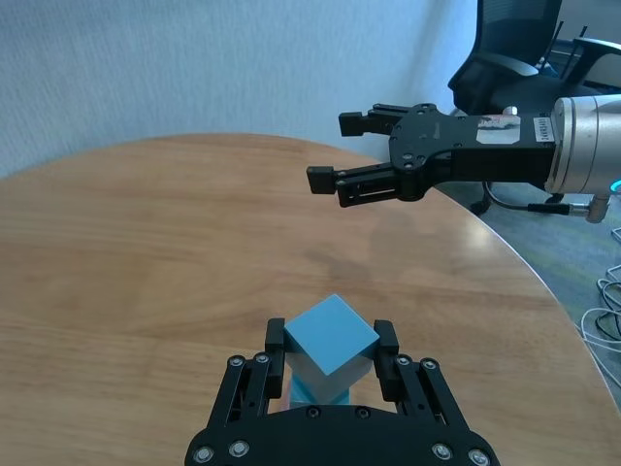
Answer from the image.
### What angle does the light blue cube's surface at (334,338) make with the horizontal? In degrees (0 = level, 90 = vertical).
3°

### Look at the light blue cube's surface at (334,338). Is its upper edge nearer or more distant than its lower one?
more distant

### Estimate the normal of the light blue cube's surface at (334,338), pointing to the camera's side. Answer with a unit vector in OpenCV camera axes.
(0.00, -0.75, -0.67)

